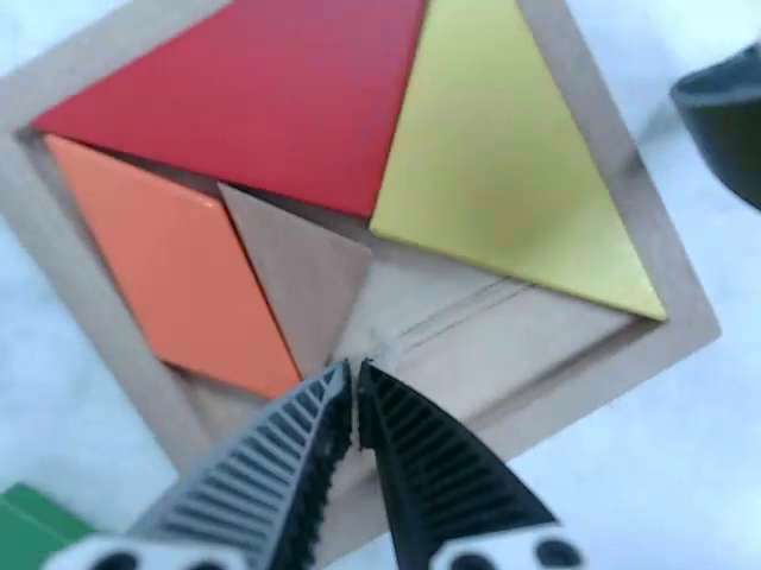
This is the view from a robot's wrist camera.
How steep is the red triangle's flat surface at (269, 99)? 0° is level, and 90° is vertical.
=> 4 degrees
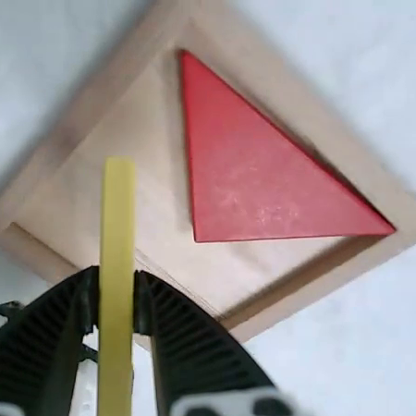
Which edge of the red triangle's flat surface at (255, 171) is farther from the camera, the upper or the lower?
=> lower
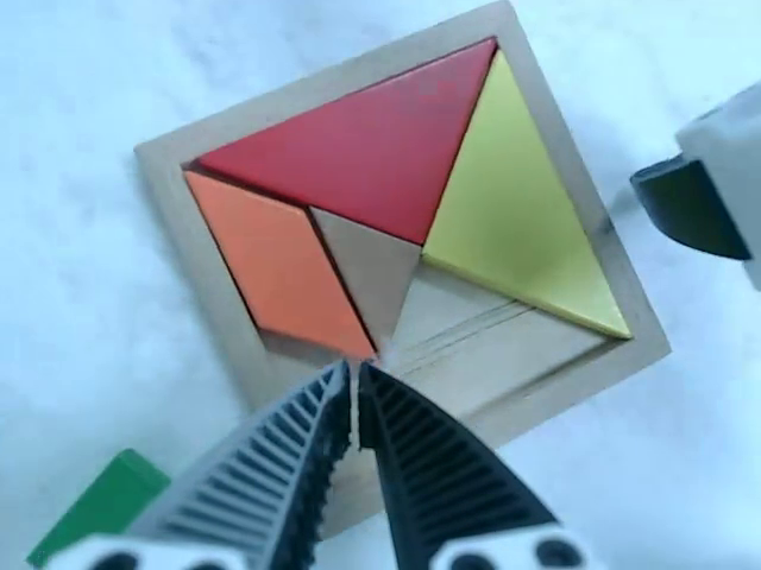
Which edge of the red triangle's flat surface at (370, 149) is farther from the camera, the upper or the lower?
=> upper
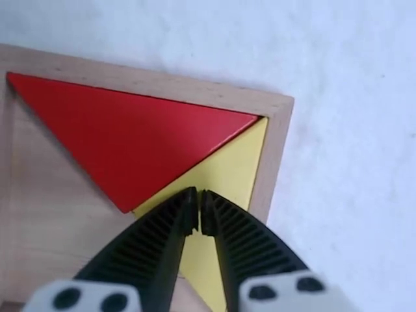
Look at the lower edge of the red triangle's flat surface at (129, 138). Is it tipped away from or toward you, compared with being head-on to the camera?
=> away
